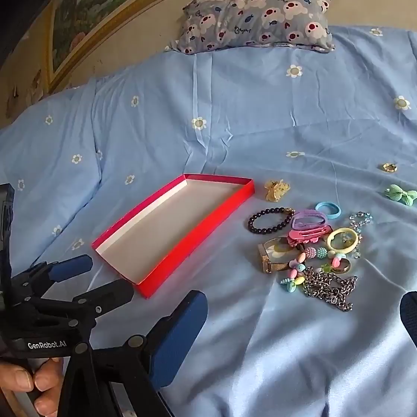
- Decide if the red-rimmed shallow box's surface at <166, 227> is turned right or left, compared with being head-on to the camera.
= Left
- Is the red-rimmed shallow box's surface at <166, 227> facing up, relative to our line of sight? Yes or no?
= Yes
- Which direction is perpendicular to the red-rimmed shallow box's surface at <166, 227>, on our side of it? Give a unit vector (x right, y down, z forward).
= x=-0.29, y=-0.83, z=-0.48
